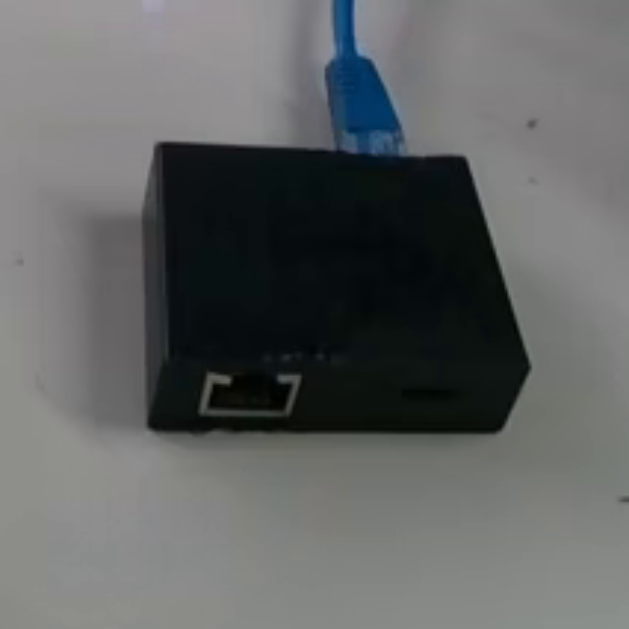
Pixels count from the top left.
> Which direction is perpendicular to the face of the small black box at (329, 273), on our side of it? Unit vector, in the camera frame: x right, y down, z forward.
(0.22, -0.55, -0.81)
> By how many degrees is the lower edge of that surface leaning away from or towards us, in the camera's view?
36° towards.
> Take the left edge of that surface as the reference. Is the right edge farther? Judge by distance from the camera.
Yes.
